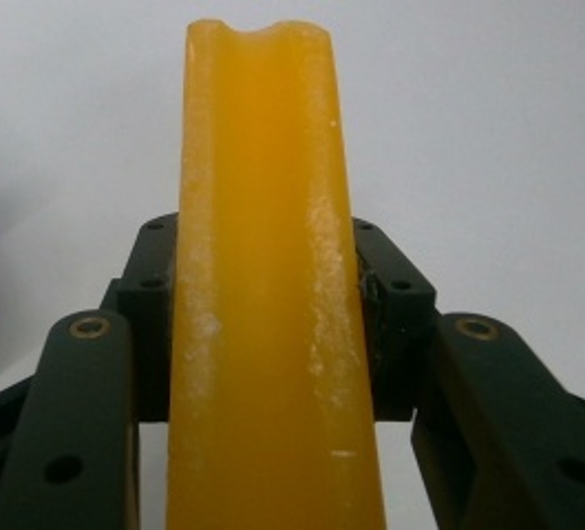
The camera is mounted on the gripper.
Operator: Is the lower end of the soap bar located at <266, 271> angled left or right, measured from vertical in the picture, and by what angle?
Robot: 3 deg right
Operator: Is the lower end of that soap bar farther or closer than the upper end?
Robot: Closer
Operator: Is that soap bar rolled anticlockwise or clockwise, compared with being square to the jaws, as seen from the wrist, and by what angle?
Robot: 1 deg anticlockwise
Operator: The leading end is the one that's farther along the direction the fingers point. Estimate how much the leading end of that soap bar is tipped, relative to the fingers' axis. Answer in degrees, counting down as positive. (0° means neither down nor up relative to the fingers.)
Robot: -50
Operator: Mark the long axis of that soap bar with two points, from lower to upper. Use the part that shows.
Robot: <277, 529> and <254, 16>
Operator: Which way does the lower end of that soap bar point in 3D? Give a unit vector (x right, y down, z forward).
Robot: x=0.06, y=0.92, z=-0.38
